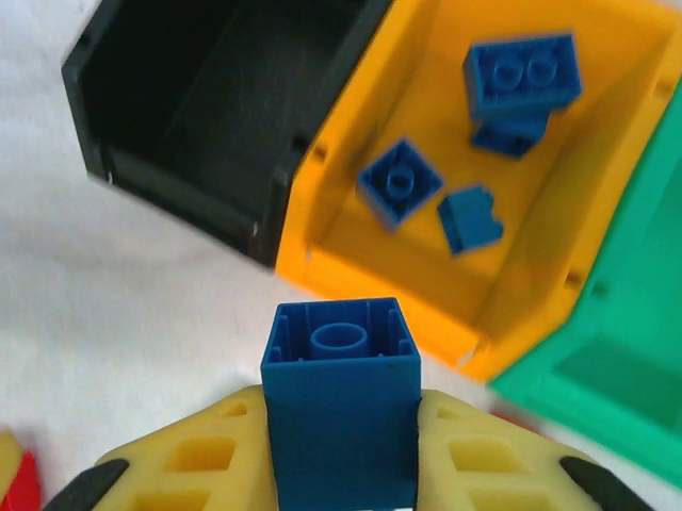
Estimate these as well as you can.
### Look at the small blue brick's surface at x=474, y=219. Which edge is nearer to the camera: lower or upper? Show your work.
Normal (right, down, forward): (-0.04, -0.10, -0.99)
Result: Lower

